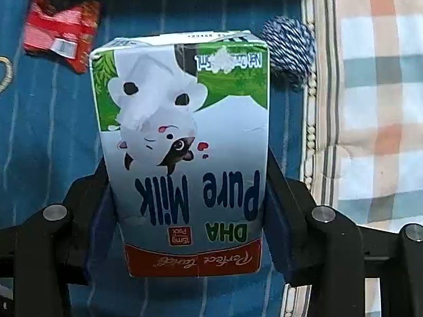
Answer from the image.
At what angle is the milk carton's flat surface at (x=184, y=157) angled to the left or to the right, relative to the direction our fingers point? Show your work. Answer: Normal (right, down, forward): [0.01, 0.47, -0.88]
Fingers: [-0.07, -0.52, 0.85]
Result: 3° to the left.
